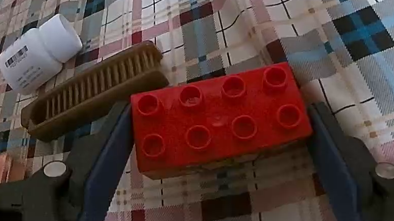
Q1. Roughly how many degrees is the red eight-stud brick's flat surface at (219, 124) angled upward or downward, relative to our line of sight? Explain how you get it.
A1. Normal (right, down, forward): x=-0.13, y=-0.30, z=-0.94
Result: 15 degrees upward

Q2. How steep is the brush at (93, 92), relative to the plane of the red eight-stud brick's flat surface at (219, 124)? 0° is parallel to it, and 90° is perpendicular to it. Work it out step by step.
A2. Ends: right (161, 53); left (26, 132)
Axis, left to right (right, down, forward): x=0.86, y=-0.48, z=-0.17
Other normal: x=-0.13, y=-0.30, z=-0.94
Result: 11 degrees

